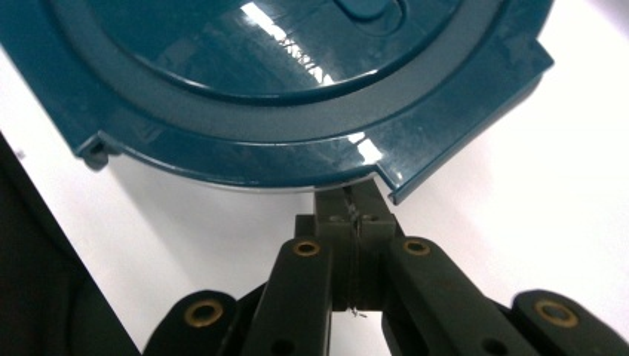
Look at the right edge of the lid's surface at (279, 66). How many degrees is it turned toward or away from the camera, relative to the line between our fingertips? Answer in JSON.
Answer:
{"direction": "toward", "degrees": 1}
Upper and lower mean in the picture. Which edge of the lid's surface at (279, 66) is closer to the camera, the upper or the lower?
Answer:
Lower
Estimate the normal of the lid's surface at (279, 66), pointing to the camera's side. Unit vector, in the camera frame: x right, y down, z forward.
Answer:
x=-0.01, y=-0.14, z=-0.99
